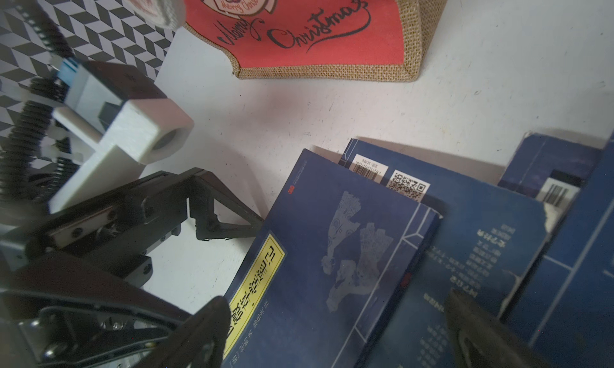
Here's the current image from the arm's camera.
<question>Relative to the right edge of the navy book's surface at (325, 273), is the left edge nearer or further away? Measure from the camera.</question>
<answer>Further away</answer>
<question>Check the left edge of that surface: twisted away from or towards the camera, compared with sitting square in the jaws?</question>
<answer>Away</answer>
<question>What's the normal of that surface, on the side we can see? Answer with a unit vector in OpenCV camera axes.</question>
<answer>[-0.61, -0.30, -0.73]</answer>
